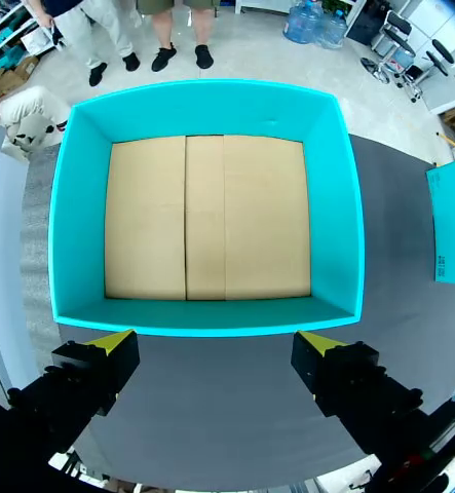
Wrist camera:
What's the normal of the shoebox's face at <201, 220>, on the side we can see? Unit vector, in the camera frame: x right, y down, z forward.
x=0.07, y=-0.03, z=-1.00
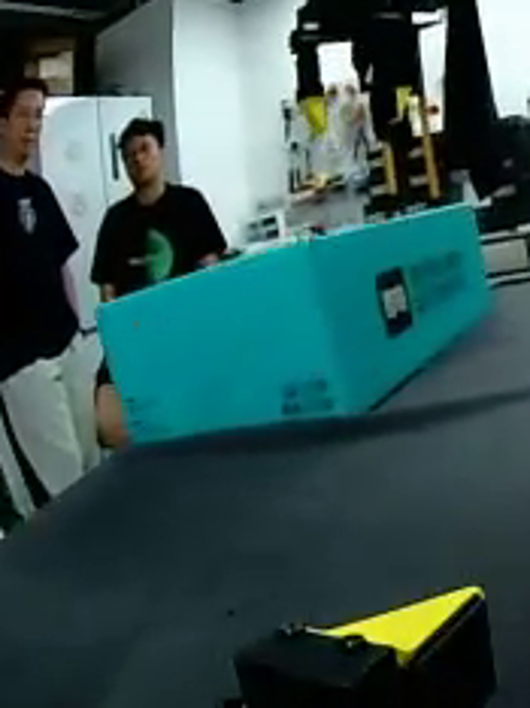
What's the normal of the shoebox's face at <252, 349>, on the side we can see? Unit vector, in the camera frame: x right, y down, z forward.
x=-0.59, y=0.30, z=-0.75
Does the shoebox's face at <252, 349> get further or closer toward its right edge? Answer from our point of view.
Closer
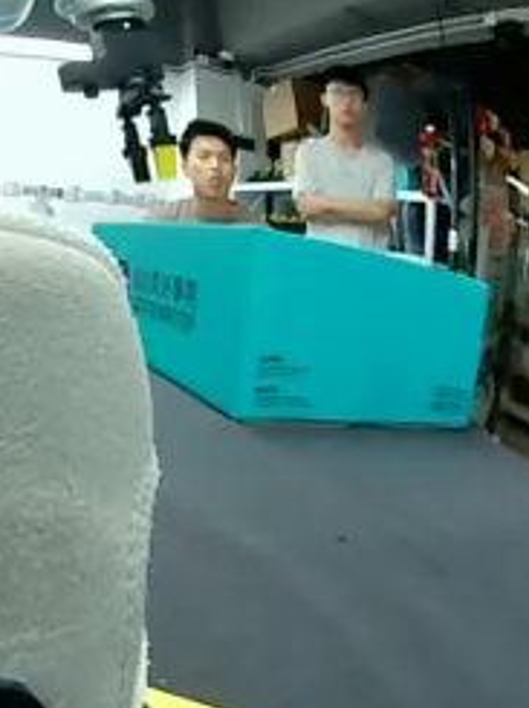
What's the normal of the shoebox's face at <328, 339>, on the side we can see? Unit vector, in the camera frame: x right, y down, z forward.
x=0.54, y=0.23, z=-0.81
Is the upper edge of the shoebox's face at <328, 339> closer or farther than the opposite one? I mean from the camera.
Closer
